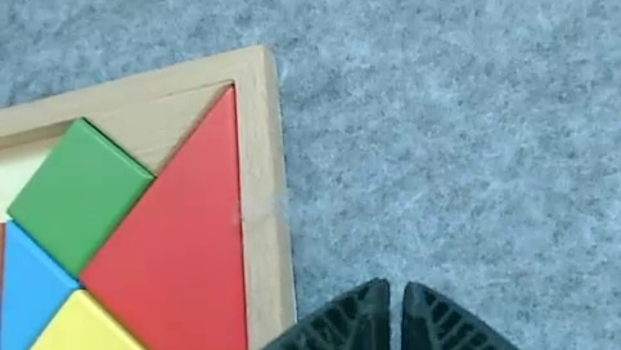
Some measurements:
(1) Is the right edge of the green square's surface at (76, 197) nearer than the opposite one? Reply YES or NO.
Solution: YES
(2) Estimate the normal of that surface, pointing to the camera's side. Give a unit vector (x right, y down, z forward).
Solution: [-0.38, -0.27, -0.88]
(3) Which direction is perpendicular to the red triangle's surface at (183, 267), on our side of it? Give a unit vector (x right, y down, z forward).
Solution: [-0.36, -0.27, -0.89]
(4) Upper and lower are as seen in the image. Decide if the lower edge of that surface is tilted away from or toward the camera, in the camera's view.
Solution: toward
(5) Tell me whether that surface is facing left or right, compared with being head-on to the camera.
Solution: left
